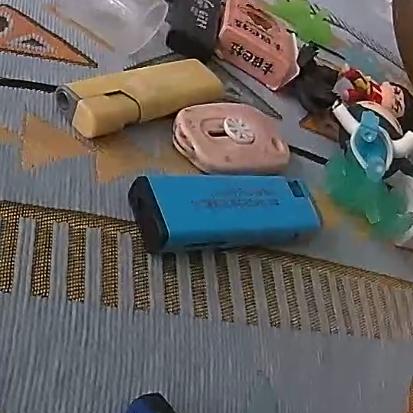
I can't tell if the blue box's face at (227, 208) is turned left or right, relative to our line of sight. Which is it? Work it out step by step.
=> Normal (right, down, forward): [0.50, -0.54, -0.68]
Result: right
